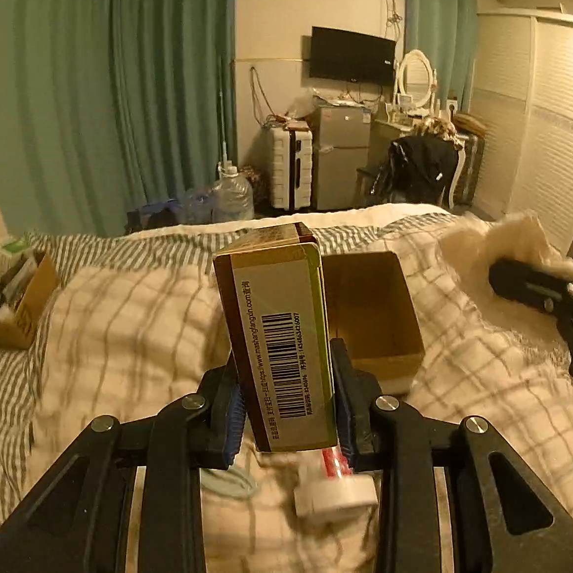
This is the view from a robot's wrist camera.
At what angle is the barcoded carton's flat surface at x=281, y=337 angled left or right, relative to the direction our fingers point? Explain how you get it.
Normal (right, down, forward): x=-0.04, y=0.22, z=-0.98
Fingers: x=0.00, y=-0.32, z=0.95
Result: 3° left
